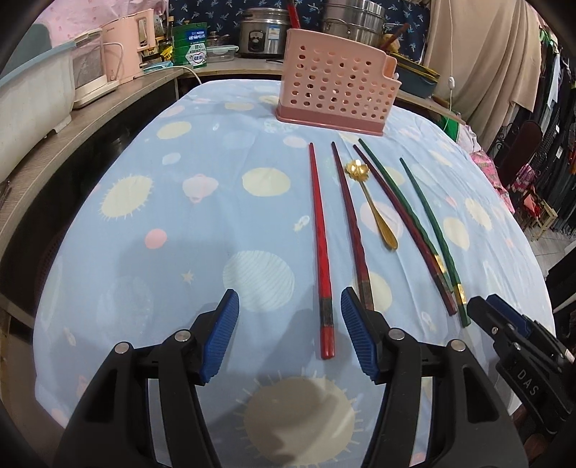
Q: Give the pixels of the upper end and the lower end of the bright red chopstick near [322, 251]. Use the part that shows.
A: [310, 143] and [328, 359]
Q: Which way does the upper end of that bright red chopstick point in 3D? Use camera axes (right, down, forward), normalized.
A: (0.02, -0.78, 0.62)
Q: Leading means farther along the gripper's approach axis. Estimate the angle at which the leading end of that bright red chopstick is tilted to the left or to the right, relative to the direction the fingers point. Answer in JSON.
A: {"direction": "right", "degrees": 1}
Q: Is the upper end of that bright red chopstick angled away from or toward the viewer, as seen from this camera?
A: away
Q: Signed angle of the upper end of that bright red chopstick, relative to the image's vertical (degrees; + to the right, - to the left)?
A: -5
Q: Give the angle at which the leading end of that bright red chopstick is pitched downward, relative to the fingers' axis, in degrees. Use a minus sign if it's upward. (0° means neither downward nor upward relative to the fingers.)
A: -36
